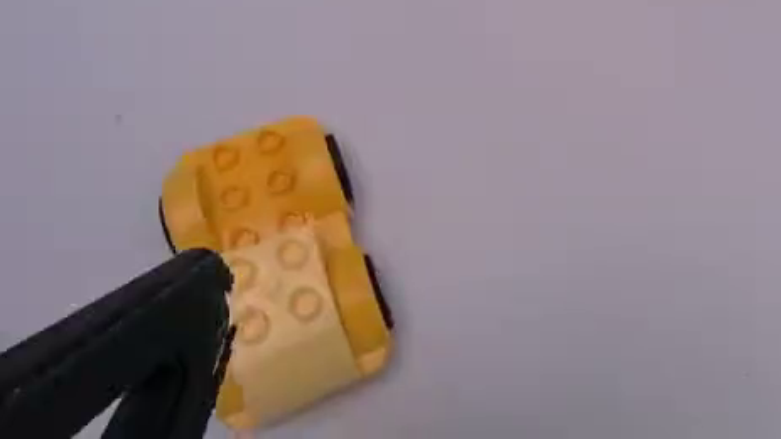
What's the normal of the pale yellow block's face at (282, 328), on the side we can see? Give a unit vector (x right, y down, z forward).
x=-0.05, y=-0.23, z=-0.97
